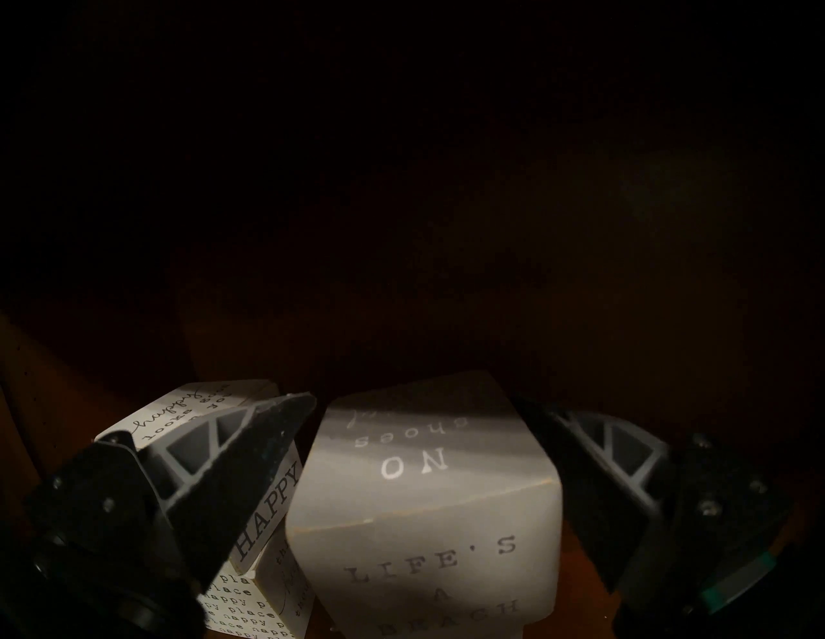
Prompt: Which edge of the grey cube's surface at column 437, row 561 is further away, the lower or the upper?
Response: the lower edge

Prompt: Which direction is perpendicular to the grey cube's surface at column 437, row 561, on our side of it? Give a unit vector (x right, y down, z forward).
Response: x=0.06, y=0.21, z=-0.98

